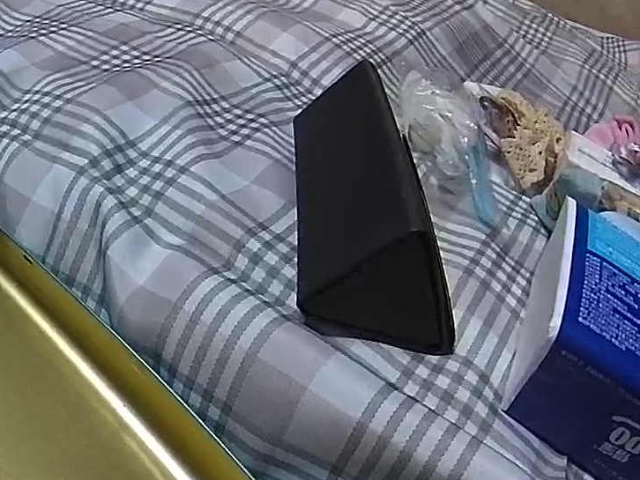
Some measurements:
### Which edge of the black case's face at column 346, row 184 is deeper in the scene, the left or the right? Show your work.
Normal (right, down, forward): (-0.61, -0.62, -0.49)
Result: left

